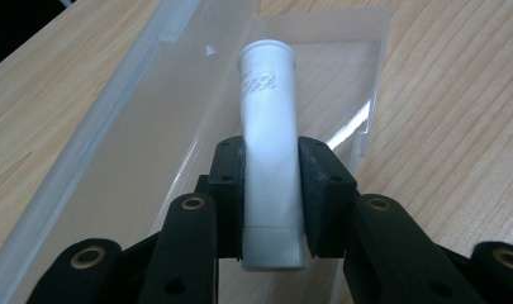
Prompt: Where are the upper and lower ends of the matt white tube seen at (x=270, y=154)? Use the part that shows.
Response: (x=264, y=39) and (x=275, y=270)

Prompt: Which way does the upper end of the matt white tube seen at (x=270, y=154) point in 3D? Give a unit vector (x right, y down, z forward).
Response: (-0.02, -0.93, 0.37)

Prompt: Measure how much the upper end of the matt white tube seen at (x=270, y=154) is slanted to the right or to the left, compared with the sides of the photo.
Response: left by 3°

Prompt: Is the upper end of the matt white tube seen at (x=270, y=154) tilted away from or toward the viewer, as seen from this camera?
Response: away

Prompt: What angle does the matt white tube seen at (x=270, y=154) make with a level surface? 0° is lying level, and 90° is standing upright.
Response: 7°

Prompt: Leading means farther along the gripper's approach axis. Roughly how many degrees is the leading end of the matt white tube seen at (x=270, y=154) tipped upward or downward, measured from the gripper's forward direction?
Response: up by 51°

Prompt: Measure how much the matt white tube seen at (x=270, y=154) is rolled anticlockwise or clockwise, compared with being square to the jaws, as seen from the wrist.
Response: anticlockwise by 1°

